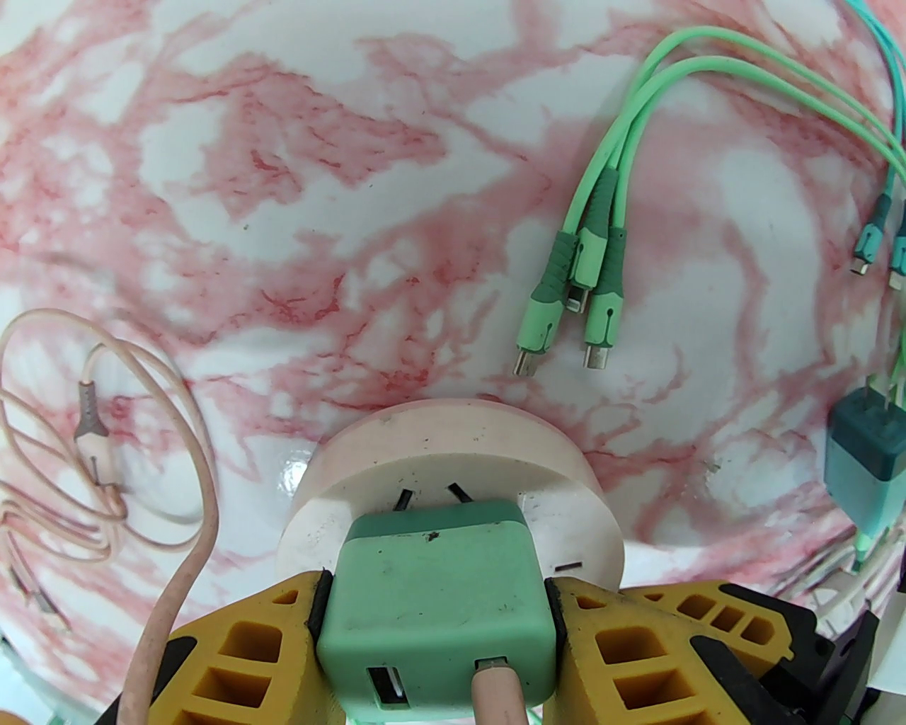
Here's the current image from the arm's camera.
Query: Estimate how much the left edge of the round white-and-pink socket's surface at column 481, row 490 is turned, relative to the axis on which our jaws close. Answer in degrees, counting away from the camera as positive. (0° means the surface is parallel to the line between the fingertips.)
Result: 1
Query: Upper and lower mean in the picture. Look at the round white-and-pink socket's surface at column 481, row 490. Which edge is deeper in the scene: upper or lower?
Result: lower
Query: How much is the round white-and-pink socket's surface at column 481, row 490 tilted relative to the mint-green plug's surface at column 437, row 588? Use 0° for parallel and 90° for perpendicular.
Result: 85°
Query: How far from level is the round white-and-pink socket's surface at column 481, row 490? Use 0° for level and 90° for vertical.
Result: 3°
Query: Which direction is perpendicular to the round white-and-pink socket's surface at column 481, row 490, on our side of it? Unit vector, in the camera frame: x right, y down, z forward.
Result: (0.06, 0.34, -0.94)
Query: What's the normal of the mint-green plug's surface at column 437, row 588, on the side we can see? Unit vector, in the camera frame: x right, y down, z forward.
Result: (-0.11, -0.96, -0.26)
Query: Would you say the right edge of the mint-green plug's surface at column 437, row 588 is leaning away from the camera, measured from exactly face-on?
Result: no
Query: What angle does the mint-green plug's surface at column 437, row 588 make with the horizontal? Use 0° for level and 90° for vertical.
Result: 86°
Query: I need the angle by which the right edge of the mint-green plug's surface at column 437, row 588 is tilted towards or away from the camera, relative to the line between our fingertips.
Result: 8° towards
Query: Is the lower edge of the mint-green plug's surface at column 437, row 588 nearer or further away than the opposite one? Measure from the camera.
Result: nearer
